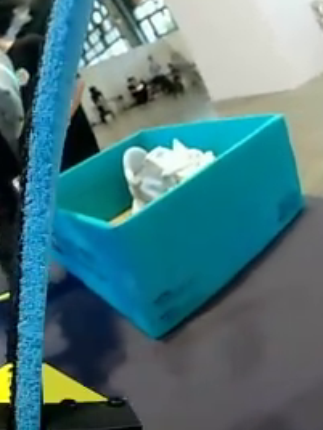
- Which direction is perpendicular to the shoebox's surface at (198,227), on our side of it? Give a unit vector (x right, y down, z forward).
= (0.59, 0.14, -0.80)
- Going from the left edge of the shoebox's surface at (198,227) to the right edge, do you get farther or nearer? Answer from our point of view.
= Farther
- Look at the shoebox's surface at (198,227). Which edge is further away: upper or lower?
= The lower edge
